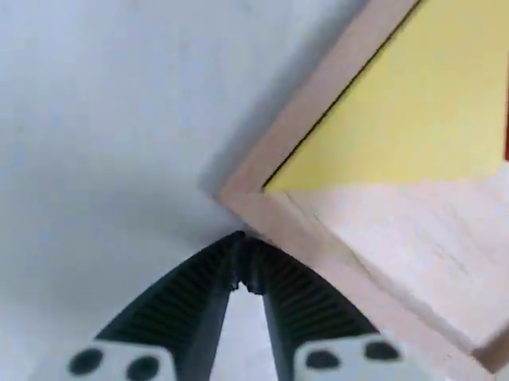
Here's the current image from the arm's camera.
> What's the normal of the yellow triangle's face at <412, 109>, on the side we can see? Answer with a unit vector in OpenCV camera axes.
x=0.02, y=0.24, z=-0.97
